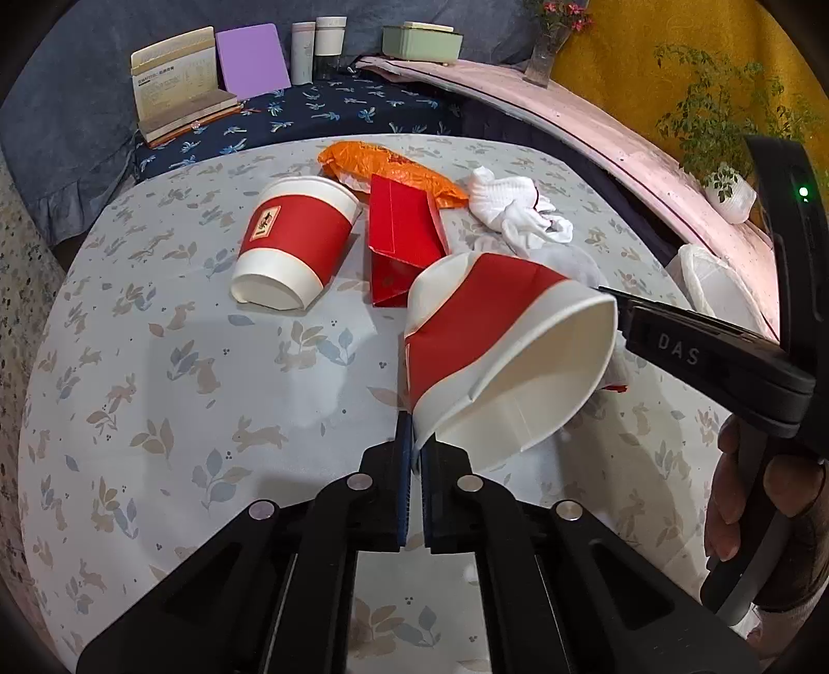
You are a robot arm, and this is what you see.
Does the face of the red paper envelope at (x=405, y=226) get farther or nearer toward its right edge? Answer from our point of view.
farther

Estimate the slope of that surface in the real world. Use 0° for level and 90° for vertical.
16 degrees

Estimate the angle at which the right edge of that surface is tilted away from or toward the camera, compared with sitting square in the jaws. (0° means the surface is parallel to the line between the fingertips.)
away by 23 degrees

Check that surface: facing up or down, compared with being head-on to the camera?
up

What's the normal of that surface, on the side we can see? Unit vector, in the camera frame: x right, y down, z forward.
(0.40, -0.52, -0.75)

